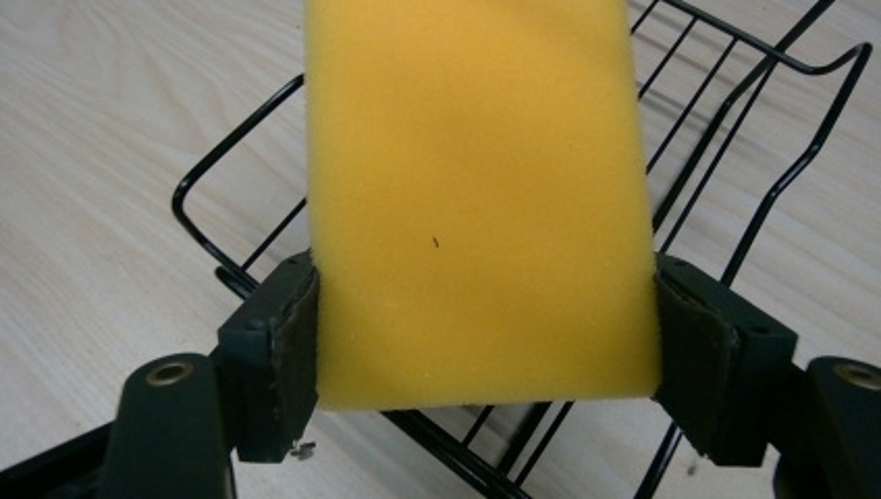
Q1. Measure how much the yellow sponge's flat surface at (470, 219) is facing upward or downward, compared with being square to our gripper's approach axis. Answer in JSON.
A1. {"direction": "up", "degrees": 22}

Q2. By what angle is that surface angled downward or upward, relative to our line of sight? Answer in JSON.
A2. {"direction": "up", "degrees": 7}

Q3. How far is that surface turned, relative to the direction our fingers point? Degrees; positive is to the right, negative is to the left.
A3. 0

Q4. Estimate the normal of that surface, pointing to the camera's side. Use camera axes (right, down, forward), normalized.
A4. [0.00, -0.06, -1.00]

